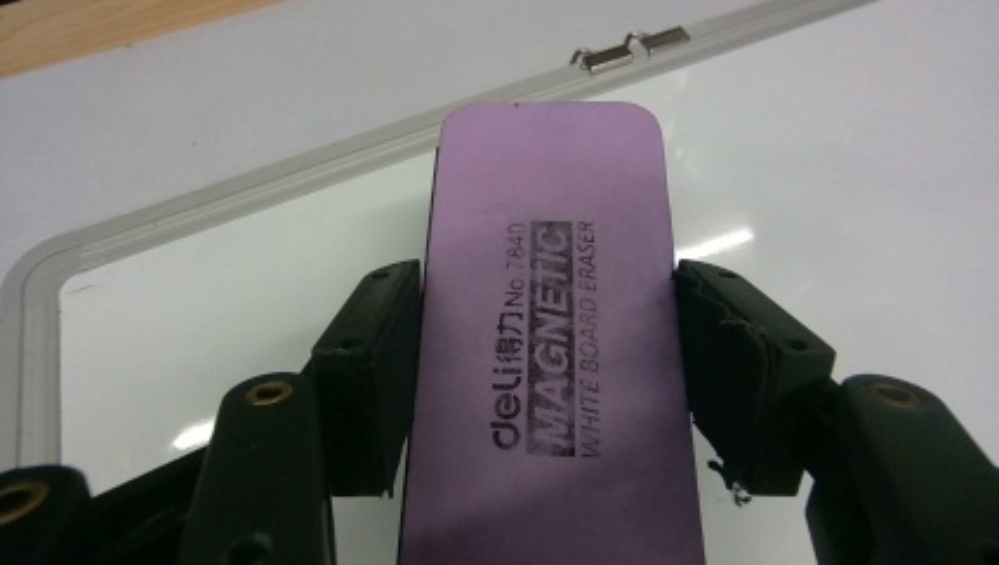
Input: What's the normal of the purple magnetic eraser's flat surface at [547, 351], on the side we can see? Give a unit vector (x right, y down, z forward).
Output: [-0.05, -0.37, -0.93]
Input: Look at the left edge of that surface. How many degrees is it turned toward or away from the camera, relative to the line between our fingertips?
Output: Away by 3 degrees.
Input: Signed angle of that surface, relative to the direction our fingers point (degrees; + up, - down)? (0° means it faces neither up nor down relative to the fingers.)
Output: 39
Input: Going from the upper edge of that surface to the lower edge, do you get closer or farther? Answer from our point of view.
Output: Closer.
